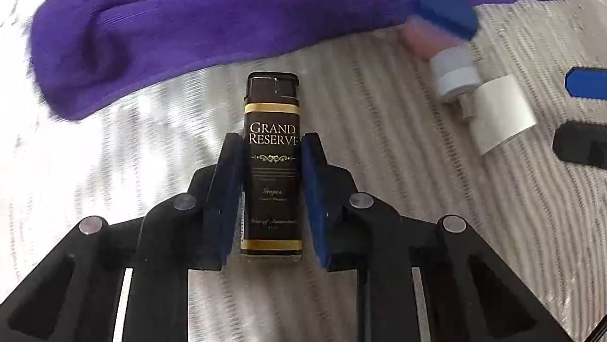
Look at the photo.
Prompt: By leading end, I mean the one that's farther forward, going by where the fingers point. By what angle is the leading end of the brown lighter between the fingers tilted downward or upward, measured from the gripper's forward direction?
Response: Up by 46°.

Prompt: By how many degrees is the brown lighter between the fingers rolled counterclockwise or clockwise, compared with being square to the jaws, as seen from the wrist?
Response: 0°.

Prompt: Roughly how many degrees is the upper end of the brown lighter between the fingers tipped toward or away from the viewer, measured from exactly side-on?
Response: Away by 11°.

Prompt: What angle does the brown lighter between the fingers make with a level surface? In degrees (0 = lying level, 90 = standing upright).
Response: 3°.

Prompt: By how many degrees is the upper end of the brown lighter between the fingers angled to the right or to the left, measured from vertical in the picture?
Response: 0°.

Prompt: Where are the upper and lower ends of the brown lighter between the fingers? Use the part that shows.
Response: (272, 71) and (273, 256)

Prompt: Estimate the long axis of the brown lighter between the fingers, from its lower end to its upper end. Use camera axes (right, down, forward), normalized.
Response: x=-0.04, y=-0.99, z=0.15

